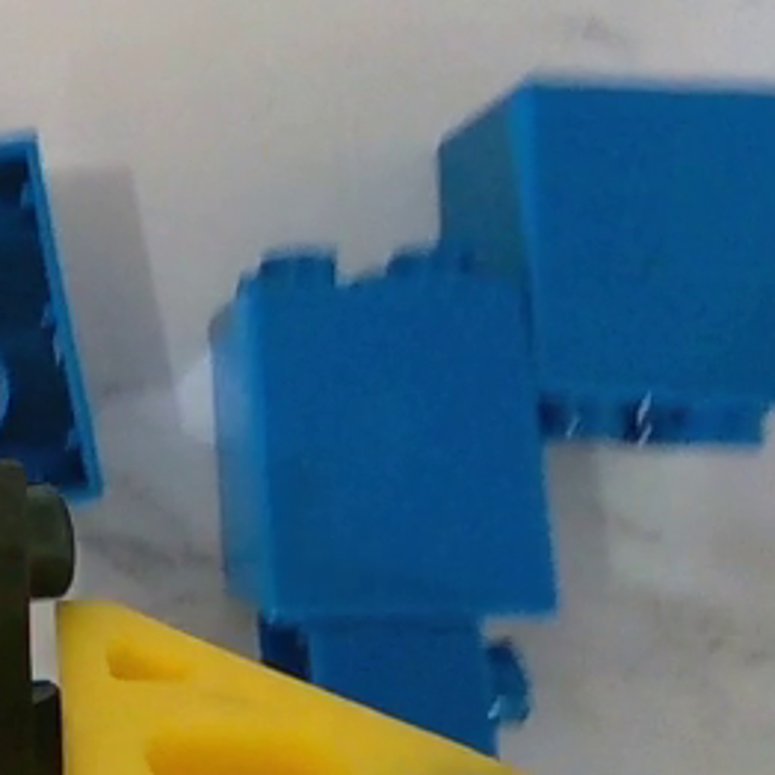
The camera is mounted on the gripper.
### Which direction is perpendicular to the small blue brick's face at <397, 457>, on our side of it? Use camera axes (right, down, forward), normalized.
[0.29, -0.04, -0.96]

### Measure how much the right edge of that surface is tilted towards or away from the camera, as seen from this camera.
away from the camera by 17°

